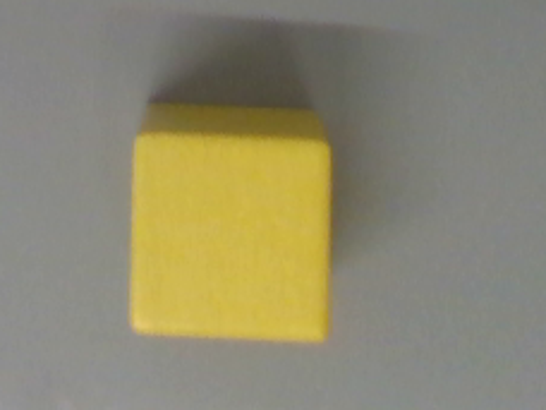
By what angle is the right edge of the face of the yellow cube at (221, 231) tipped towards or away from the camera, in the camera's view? 1° away
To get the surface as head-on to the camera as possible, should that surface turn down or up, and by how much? turn it 16° up
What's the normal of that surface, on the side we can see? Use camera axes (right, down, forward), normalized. x=0.04, y=0.26, z=-0.97
